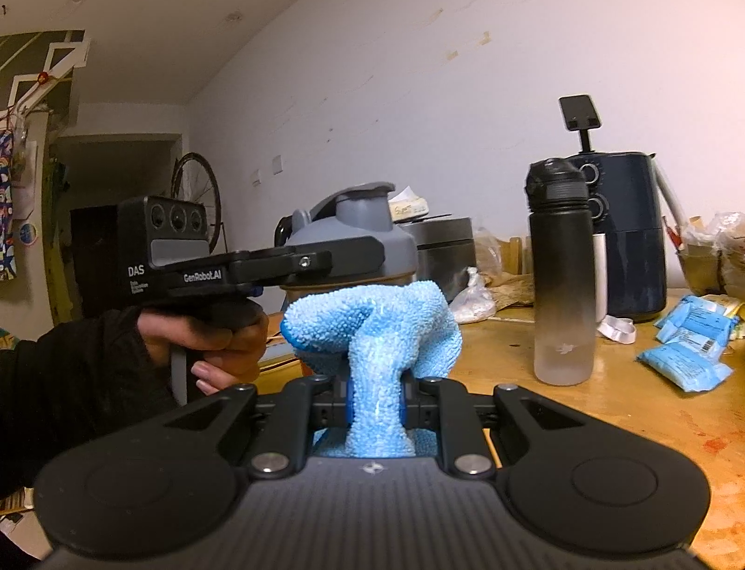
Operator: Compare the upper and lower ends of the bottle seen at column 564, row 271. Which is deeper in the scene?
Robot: the lower end
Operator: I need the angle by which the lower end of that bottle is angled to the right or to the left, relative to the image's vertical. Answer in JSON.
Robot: {"direction": "right", "degrees": 2}
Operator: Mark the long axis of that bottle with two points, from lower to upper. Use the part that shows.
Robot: column 562, row 385 and column 552, row 158
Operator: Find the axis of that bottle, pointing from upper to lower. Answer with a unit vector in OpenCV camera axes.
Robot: x=0.12, y=0.98, z=0.14
